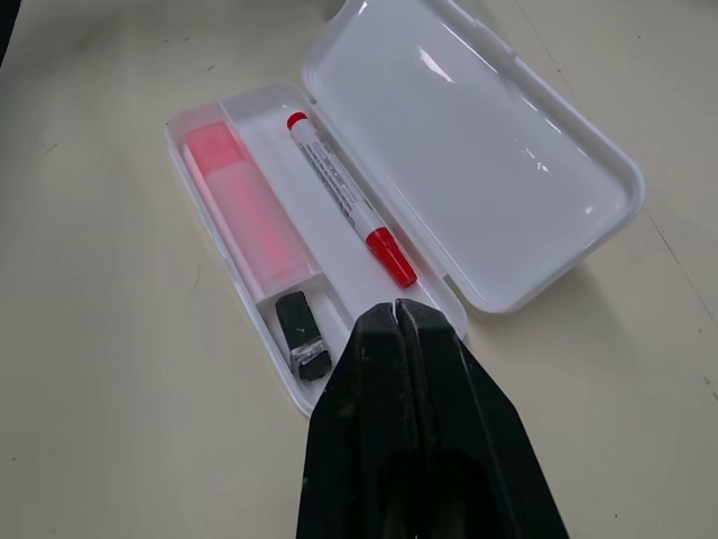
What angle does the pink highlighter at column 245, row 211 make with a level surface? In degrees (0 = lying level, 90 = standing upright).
5°.
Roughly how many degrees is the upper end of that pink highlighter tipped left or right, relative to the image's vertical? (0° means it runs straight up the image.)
29° left.
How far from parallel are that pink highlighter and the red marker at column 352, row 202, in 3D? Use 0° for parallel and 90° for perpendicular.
5°.
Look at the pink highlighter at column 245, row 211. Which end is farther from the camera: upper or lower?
Upper.
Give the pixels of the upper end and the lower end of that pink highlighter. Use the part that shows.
column 198, row 127 and column 287, row 288
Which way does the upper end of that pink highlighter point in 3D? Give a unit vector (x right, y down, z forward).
(-0.51, -0.81, 0.28)
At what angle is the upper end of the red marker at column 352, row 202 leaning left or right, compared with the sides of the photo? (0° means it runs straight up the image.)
34° left.
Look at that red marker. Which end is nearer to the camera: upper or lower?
Lower.
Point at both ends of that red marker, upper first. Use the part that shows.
column 293, row 114 and column 409, row 285
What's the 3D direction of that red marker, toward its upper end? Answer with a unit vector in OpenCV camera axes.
(-0.50, -0.79, 0.36)
